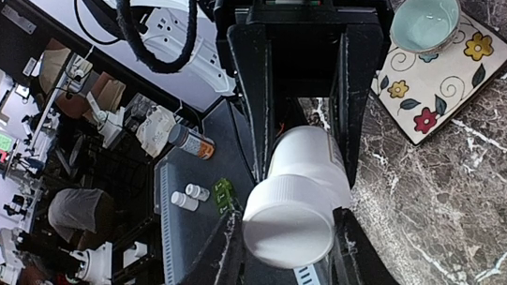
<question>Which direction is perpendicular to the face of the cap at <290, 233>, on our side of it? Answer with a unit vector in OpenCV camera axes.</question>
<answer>[-0.13, 0.42, -0.90]</answer>
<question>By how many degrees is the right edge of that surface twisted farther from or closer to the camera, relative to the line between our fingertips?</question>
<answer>Closer by 1 deg.</answer>
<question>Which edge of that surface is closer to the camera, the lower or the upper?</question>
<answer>Upper.</answer>
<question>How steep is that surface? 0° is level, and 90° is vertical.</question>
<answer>61 deg.</answer>
